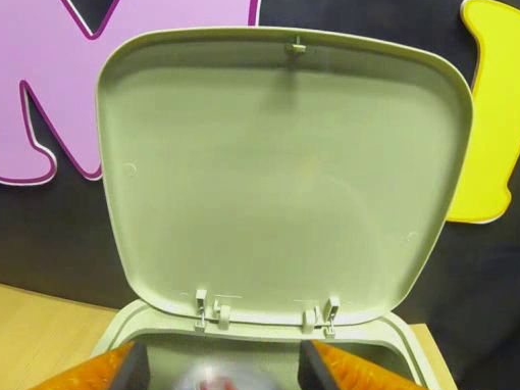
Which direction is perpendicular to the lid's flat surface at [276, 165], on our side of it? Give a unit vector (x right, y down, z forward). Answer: [0.01, 0.41, -0.91]
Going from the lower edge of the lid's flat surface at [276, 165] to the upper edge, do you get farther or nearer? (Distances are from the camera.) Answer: Nearer
